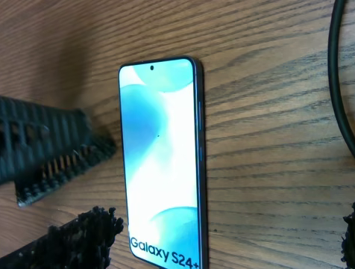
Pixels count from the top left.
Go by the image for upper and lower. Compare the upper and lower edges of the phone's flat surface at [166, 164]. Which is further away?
the lower edge
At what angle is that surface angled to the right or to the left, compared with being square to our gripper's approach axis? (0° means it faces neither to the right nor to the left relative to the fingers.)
29 degrees to the left
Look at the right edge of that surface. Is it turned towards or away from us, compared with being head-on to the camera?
towards us
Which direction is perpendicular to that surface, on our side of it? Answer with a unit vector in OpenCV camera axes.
[-0.65, 0.11, -0.75]
